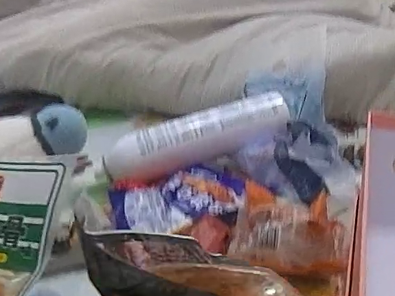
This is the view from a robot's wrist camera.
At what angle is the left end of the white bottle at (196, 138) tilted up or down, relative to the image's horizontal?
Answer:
20° down
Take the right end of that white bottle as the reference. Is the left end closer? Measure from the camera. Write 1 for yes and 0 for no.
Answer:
1
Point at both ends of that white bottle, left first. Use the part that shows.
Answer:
(105, 172) and (288, 107)
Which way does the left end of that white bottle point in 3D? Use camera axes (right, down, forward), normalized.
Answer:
x=-0.93, y=0.34, z=-0.13
